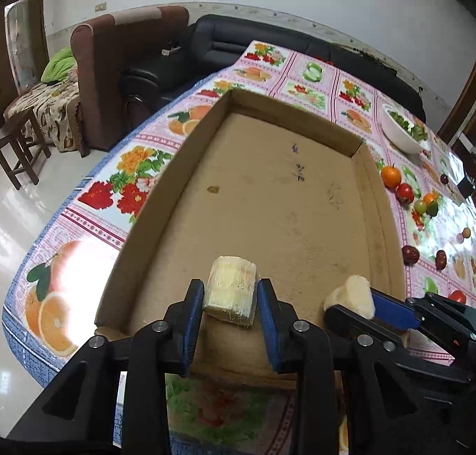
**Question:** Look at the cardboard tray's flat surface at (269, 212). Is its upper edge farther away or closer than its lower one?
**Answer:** Farther away

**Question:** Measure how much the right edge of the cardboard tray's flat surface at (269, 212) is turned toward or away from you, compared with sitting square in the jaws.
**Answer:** Away by 8 degrees

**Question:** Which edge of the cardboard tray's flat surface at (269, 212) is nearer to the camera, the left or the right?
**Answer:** Left

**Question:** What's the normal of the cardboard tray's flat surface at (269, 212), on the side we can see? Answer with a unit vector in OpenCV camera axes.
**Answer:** x=0.19, y=-0.51, z=-0.84

